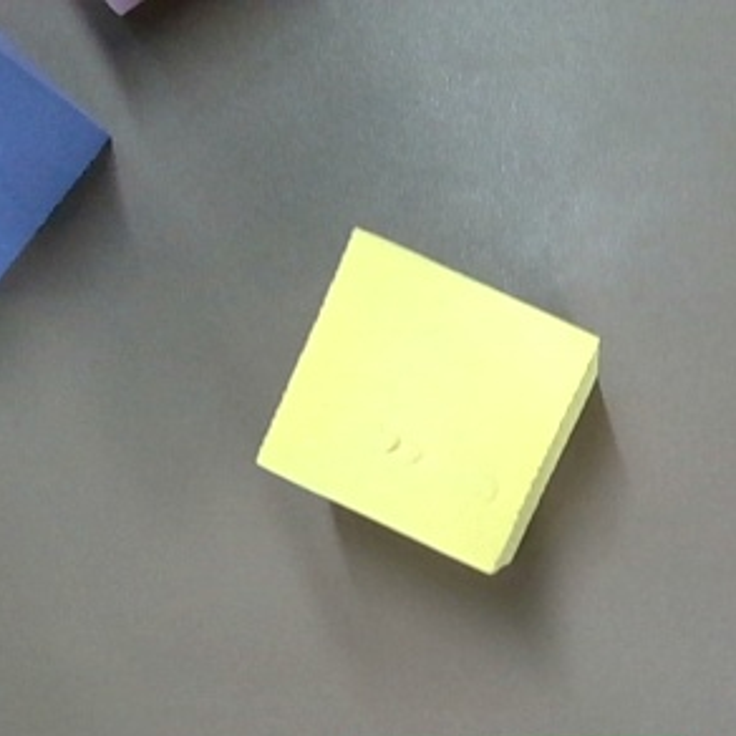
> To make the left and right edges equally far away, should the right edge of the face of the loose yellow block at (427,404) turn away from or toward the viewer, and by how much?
turn it 10 deg away from the viewer
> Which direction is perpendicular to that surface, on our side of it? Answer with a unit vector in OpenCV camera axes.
x=-0.22, y=-0.13, z=-0.97
